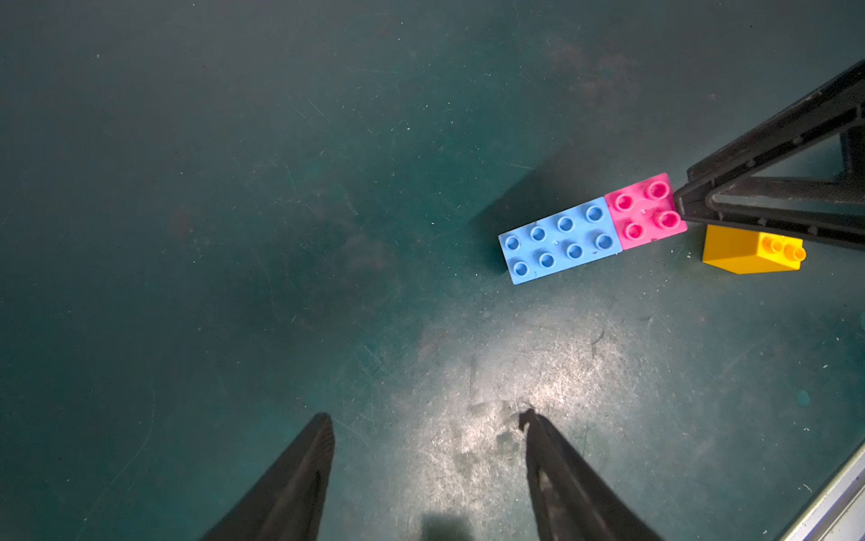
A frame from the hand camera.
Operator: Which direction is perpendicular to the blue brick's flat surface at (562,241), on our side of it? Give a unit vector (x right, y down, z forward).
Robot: [-0.26, 0.08, -0.96]
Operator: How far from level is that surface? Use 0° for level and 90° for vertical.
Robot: 23 deg.
